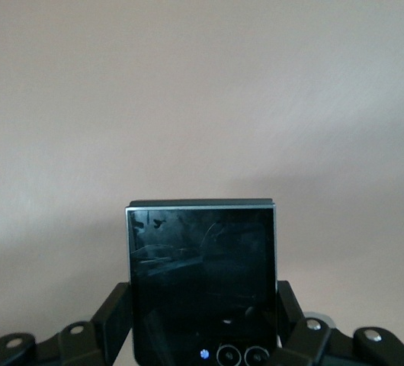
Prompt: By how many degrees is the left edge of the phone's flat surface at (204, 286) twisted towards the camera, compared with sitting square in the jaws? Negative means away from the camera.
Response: -3

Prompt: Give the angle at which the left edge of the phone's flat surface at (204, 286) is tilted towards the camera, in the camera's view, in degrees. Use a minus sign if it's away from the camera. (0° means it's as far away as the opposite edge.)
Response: -6

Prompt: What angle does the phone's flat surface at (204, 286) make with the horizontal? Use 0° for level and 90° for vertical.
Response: 6°

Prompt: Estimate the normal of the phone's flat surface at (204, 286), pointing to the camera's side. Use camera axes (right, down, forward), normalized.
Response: x=-0.12, y=0.02, z=-0.99

